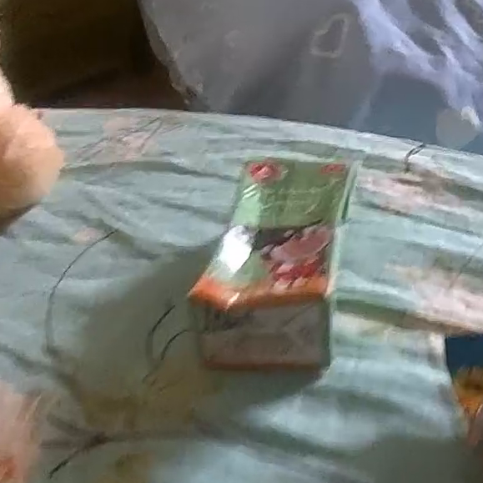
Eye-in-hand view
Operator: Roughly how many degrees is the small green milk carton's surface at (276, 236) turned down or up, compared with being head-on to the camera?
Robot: 52° up
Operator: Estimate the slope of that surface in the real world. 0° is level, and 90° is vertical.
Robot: 6°
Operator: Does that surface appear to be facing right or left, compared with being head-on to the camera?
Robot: Left
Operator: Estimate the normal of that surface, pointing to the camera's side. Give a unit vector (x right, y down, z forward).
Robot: x=-0.22, y=-0.77, z=-0.60
